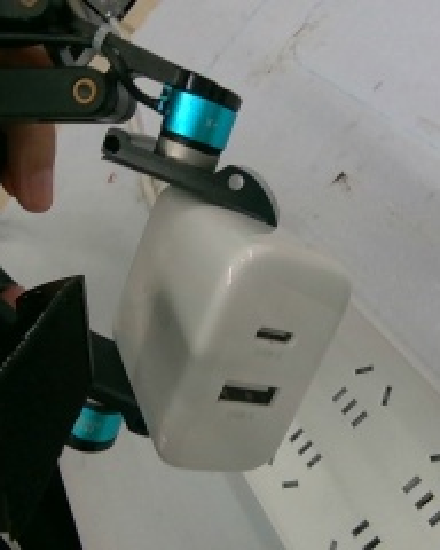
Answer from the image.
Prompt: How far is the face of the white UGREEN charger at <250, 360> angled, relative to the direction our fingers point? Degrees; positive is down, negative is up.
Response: 4

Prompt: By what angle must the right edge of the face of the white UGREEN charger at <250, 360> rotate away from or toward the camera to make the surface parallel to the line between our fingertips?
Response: turn it 14° toward the camera

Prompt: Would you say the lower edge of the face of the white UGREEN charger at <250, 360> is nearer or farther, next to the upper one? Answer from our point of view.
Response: farther

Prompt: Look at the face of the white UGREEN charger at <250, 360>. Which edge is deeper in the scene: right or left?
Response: the right edge

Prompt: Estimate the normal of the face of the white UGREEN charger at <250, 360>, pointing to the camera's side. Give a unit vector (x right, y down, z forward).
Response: x=0.24, y=0.36, z=-0.90

